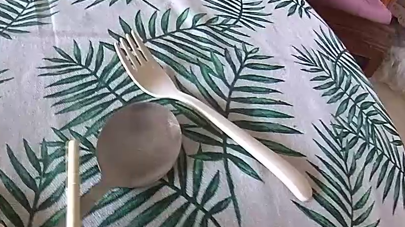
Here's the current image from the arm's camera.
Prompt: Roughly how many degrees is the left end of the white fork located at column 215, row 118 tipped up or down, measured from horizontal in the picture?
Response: 35° up

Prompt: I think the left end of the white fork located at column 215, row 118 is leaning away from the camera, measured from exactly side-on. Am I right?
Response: Yes

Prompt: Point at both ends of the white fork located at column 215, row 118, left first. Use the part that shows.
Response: column 109, row 53 and column 312, row 196

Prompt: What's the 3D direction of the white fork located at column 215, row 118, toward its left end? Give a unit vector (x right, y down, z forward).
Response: x=-0.82, y=-0.54, z=0.21

